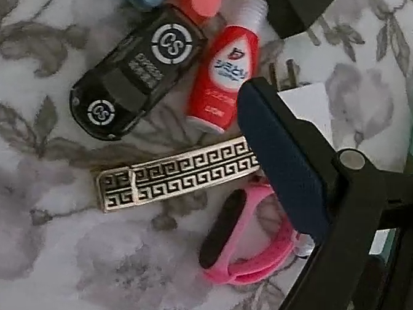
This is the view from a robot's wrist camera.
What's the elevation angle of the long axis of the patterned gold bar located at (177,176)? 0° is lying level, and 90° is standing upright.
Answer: 0 degrees.
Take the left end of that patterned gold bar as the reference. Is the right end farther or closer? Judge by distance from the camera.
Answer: Farther.
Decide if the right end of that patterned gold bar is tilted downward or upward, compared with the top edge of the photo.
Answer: Up.
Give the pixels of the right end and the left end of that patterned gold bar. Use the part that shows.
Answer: (255,151) and (96,194)
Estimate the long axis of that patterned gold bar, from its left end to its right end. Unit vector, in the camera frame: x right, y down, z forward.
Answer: [0.90, -0.25, 0.35]
